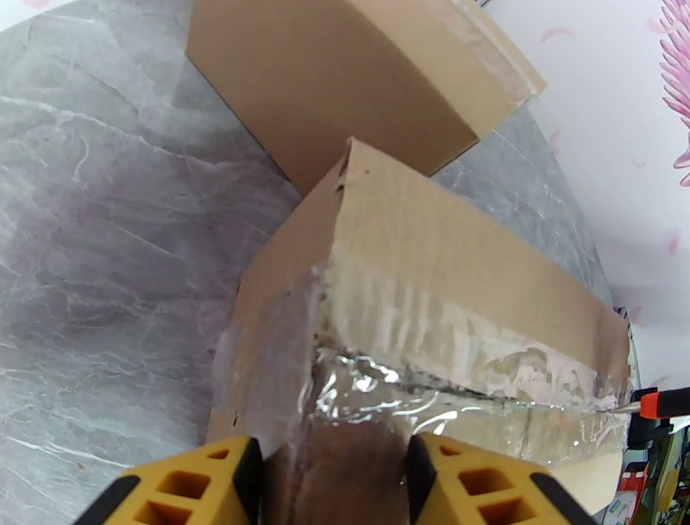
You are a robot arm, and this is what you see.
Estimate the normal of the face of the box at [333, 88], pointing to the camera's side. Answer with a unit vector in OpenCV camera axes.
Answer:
[-0.66, 0.60, -0.45]
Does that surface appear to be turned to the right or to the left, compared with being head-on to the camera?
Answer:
left
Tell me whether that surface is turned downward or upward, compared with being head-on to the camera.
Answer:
down
